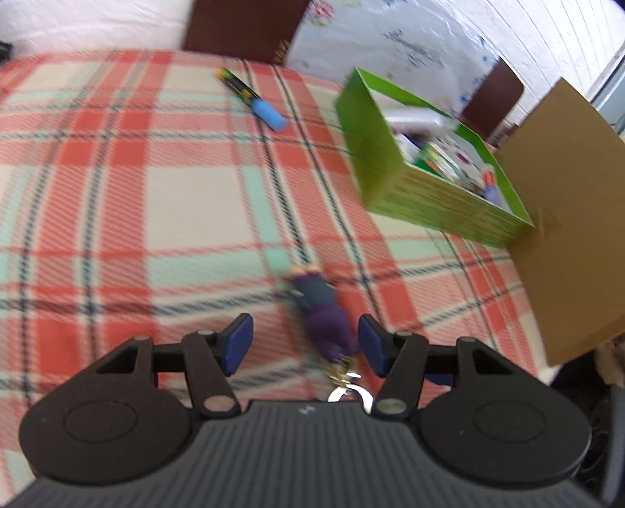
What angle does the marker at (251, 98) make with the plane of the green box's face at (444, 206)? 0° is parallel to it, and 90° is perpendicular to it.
56 deg
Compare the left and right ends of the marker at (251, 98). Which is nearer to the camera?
right
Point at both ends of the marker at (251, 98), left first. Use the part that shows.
(218, 69) and (282, 129)
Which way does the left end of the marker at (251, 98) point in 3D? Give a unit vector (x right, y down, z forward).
(-0.60, -0.76, 0.25)
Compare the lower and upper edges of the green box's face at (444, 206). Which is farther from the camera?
lower
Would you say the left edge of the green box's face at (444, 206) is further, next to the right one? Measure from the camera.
no
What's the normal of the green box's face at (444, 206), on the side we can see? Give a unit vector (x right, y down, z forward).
(0.09, 0.87, -0.49)
